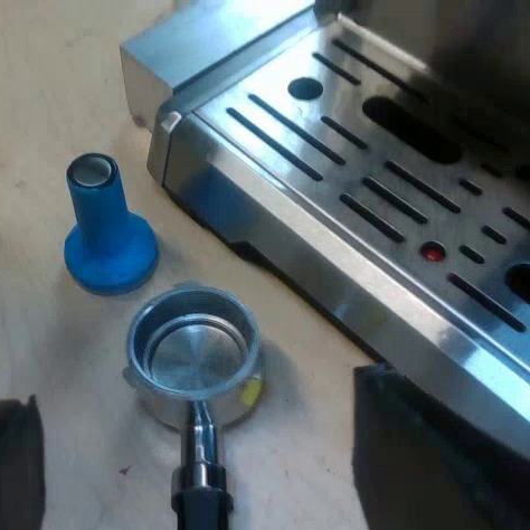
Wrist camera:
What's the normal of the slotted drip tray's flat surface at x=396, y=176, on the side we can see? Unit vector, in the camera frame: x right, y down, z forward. [0.06, -0.58, -0.81]
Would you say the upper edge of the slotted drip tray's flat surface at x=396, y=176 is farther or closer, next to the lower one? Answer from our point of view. farther
